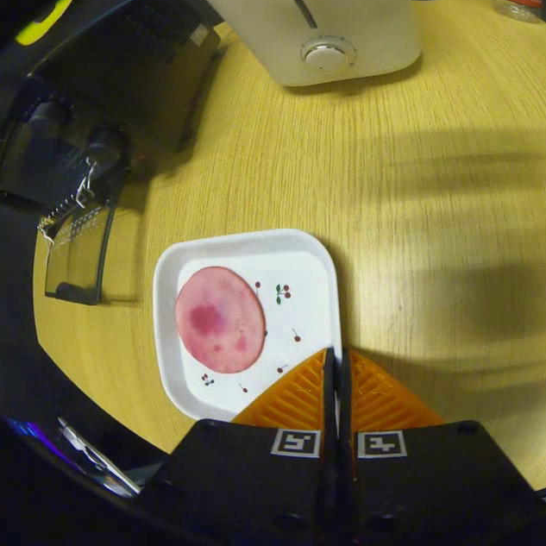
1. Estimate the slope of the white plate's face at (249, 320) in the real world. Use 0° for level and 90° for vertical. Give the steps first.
Normal (right, down, forward): (-0.44, -0.08, -0.89)
Up: (-0.50, -0.12, -0.86)
Result: 5 deg
